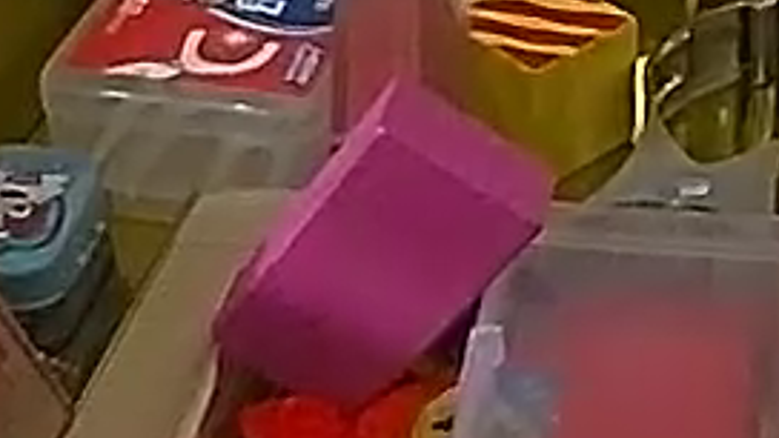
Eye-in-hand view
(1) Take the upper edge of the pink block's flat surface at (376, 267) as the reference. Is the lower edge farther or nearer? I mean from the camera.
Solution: farther
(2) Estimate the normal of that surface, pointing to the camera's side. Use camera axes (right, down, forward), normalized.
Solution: [0.04, 0.42, -0.91]
